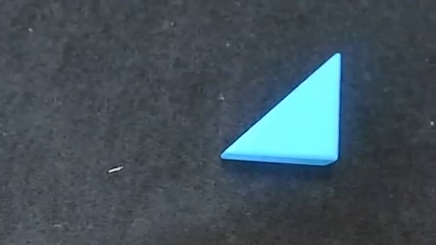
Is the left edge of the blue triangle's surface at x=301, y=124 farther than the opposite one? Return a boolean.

false

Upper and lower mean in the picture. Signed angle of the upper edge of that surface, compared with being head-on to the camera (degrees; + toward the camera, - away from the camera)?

-13

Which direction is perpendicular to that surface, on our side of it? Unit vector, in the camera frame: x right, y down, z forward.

(0.22, -0.22, -0.95)

